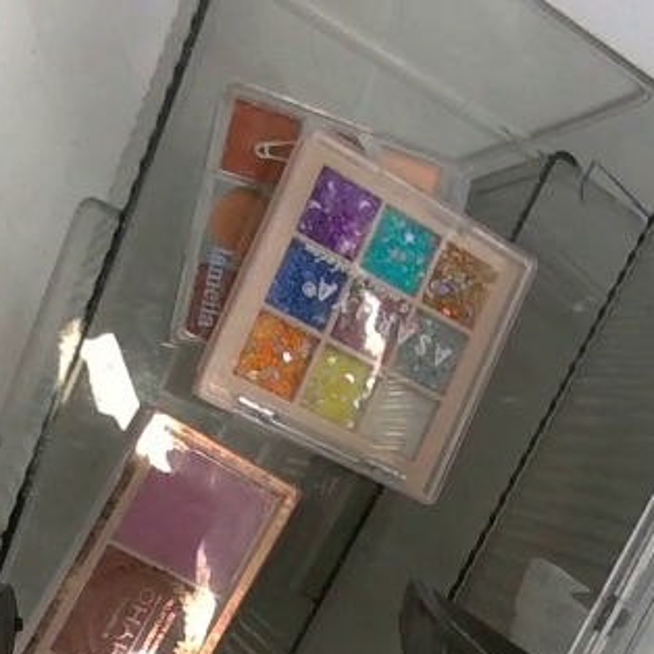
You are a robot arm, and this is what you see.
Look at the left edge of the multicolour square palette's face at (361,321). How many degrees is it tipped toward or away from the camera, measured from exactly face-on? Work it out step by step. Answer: Normal (right, down, forward): (0.37, -0.05, -0.93)
Result: 24° toward
